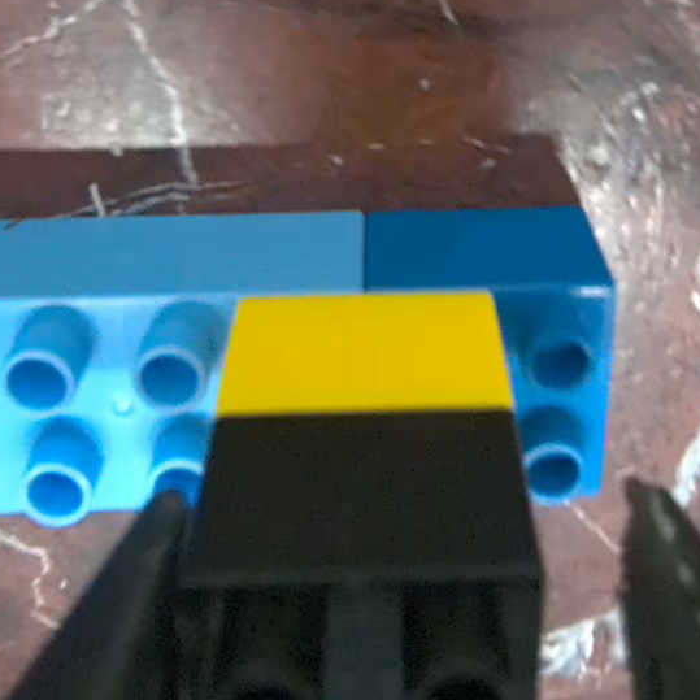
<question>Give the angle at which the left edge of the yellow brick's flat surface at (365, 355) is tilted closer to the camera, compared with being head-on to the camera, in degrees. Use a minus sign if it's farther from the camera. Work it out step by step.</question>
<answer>Normal (right, down, forward): x=-0.03, y=-0.68, z=-0.73
Result: -2</answer>
